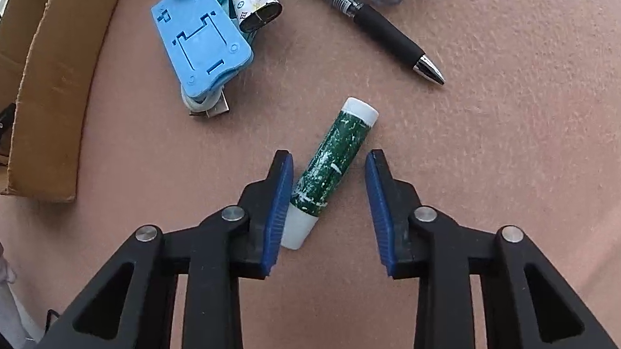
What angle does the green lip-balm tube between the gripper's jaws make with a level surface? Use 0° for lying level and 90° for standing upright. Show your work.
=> Ends: upper <363, 102>; lower <282, 246>
Axis, lower to upper (right, down, forward): x=0.48, y=-0.87, z=-0.10
Up: x=-0.20, y=-0.02, z=-0.98
Result: 1°
